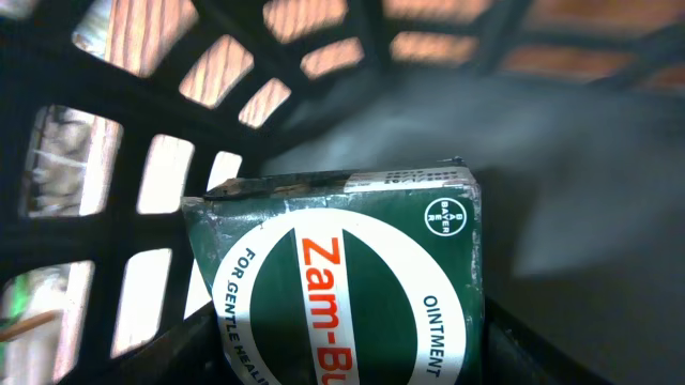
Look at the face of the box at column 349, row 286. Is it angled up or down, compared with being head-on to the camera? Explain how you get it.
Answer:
Normal (right, down, forward): [-0.14, 0.25, -0.96]
Result: Down.
